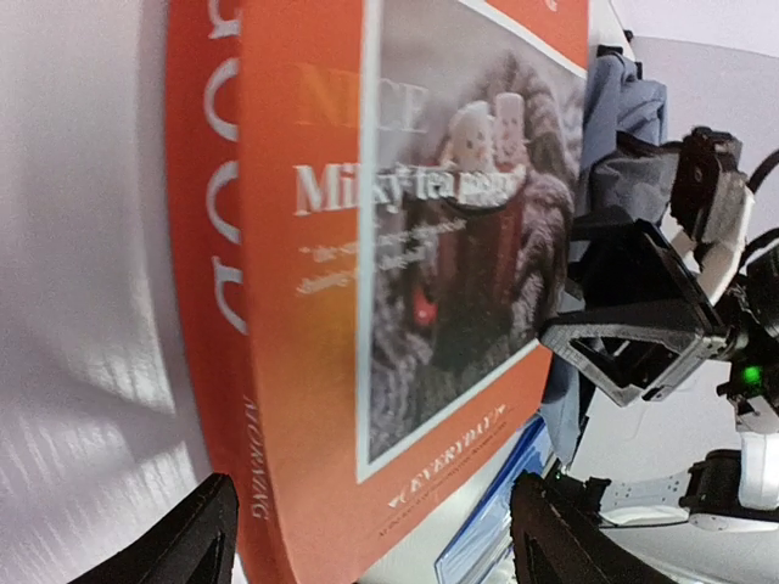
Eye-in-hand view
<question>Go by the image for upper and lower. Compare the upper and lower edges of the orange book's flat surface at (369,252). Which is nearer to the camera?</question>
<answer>upper</answer>
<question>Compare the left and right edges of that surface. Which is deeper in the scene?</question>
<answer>right</answer>
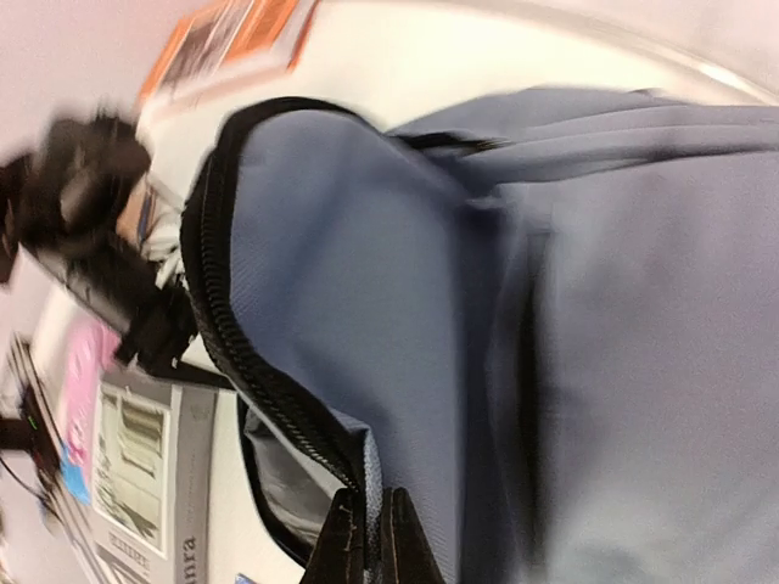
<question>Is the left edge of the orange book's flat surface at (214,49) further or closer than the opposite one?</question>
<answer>further</answer>
